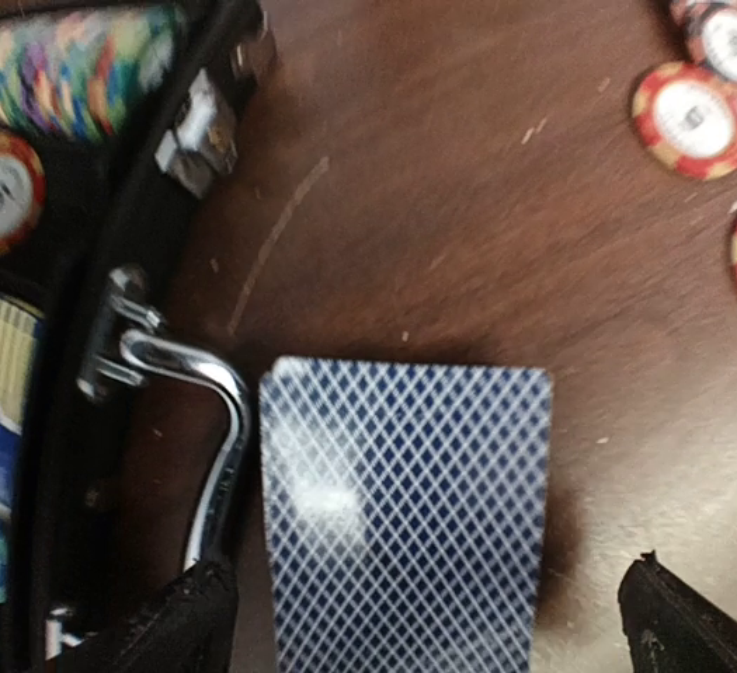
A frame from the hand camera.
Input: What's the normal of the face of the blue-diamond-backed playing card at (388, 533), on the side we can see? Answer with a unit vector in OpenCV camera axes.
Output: x=-0.08, y=-0.12, z=-0.99
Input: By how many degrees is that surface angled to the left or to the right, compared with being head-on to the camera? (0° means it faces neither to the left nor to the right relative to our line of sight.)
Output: left by 2°
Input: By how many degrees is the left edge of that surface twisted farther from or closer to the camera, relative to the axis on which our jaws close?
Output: closer by 3°
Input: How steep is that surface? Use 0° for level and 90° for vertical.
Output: 4°
